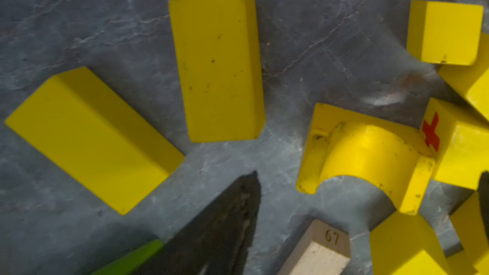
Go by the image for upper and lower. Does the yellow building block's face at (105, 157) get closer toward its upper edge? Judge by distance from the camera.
yep

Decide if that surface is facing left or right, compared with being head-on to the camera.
left

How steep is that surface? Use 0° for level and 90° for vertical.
1 degree

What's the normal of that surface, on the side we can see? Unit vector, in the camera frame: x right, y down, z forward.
[-0.28, 0.49, -0.83]

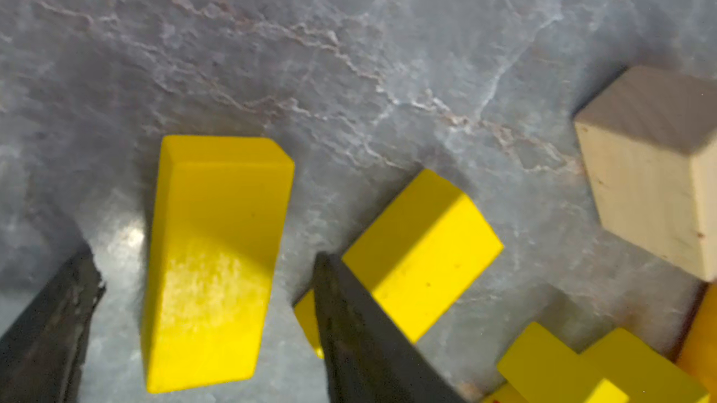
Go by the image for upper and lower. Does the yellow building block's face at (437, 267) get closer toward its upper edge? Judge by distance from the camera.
yep

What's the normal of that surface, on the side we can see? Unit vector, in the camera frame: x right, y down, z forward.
[0.57, 0.50, -0.65]

